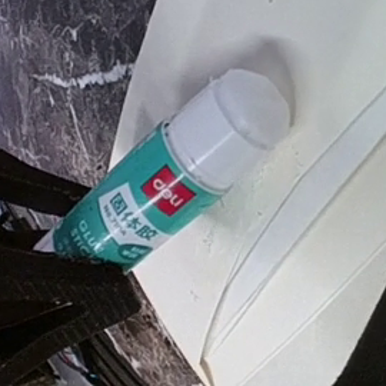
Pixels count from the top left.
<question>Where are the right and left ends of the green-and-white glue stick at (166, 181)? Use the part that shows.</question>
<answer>(279, 93) and (54, 272)</answer>
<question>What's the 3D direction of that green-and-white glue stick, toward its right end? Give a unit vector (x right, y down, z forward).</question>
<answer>(0.72, -0.54, -0.44)</answer>
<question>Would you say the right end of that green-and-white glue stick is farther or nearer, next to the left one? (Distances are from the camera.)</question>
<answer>Nearer.</answer>
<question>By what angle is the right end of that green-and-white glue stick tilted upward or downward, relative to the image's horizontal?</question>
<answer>Upward by 38 degrees.</answer>
